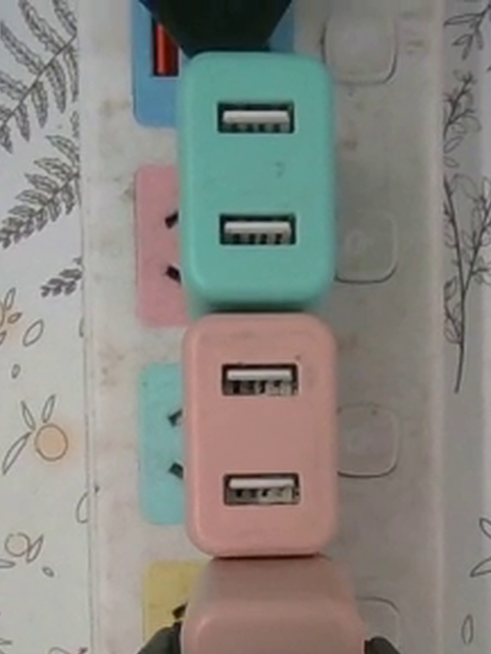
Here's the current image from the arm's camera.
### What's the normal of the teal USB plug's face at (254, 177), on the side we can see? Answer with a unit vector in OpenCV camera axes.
(0.00, -0.17, -0.99)

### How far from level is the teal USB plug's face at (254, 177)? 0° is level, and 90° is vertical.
1 degree

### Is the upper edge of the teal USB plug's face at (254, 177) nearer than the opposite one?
No

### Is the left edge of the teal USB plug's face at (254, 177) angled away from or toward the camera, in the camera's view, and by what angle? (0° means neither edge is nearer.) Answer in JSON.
{"direction": "toward", "degrees": 1}

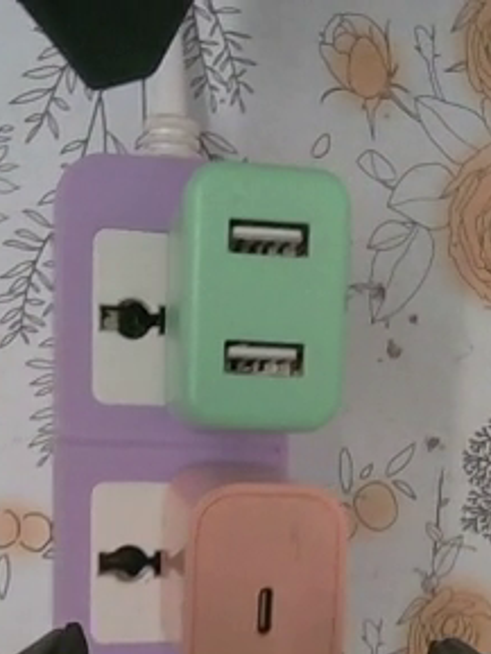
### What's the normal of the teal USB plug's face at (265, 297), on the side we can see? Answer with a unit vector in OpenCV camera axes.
(0.20, -0.07, -0.98)

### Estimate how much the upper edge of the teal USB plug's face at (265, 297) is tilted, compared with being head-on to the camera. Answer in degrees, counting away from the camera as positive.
6

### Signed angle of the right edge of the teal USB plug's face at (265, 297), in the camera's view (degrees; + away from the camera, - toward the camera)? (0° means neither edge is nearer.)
13

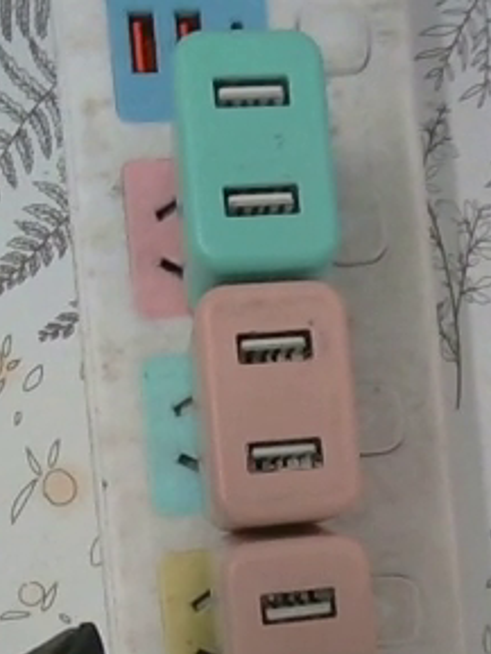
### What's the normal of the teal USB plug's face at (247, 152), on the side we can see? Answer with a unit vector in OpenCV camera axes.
(0.08, -0.22, -0.97)

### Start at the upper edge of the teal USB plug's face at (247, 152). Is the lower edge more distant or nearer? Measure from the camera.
Nearer

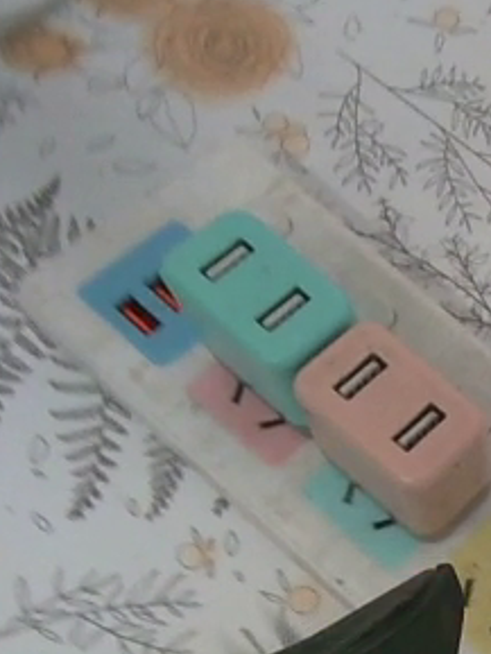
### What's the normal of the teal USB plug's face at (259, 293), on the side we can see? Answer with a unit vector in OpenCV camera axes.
(-0.23, -0.46, -0.86)

